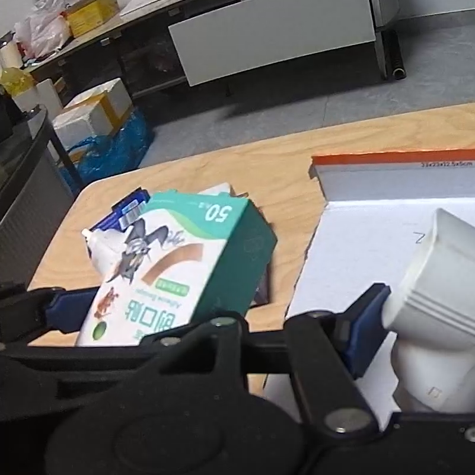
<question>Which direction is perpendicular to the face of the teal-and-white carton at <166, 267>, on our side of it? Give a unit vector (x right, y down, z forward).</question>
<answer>(-0.49, -0.57, -0.66)</answer>
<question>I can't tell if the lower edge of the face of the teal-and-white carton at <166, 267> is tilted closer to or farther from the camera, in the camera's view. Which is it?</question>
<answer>closer</answer>
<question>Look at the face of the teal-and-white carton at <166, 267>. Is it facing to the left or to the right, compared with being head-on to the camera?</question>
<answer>left</answer>
